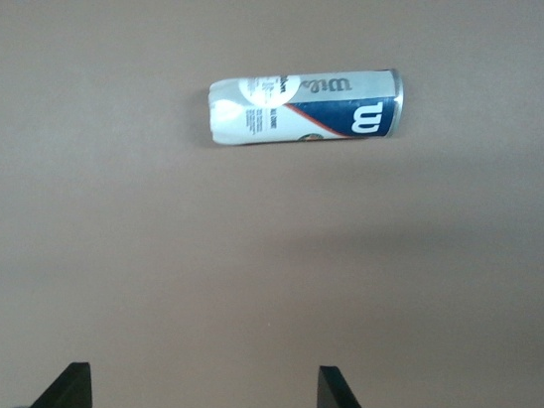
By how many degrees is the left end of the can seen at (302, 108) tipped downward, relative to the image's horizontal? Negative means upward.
4
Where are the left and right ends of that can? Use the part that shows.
(209, 116) and (402, 100)
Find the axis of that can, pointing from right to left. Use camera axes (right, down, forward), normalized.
[-1.00, 0.06, -0.04]
